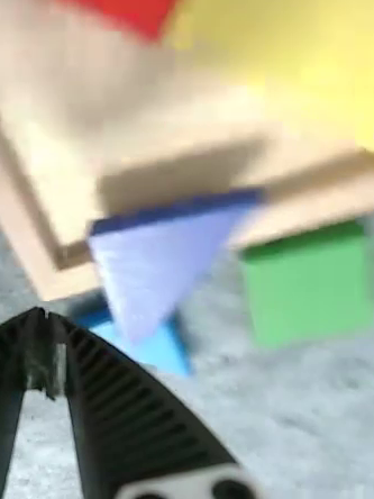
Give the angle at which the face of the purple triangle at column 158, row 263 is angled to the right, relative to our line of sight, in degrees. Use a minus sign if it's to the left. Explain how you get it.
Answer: Normal (right, down, forward): [0.13, 0.60, -0.79]
Result: 6
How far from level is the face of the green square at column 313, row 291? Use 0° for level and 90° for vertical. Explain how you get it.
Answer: Normal (right, down, forward): [0.07, 0.54, -0.84]
Up: [0.08, 0.55, -0.83]
Result: 1 deg.
